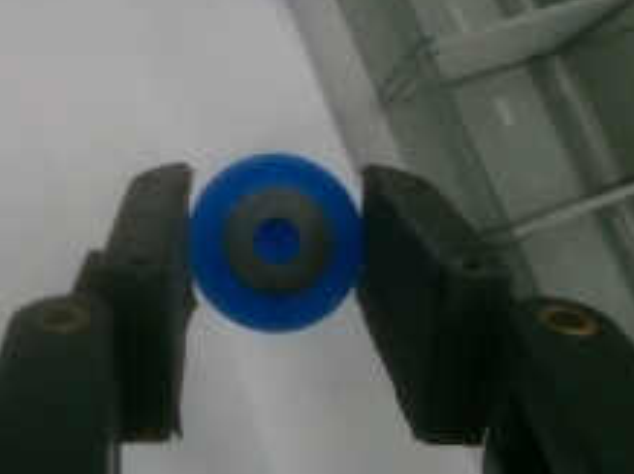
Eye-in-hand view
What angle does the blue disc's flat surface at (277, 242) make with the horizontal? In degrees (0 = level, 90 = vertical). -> 20 deg
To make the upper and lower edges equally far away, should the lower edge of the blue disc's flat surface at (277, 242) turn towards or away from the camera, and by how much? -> turn it 7 deg towards the camera
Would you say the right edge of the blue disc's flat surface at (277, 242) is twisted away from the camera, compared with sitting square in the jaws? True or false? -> false
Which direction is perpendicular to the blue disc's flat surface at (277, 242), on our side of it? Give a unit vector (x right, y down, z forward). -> [0.01, 0.11, -0.99]
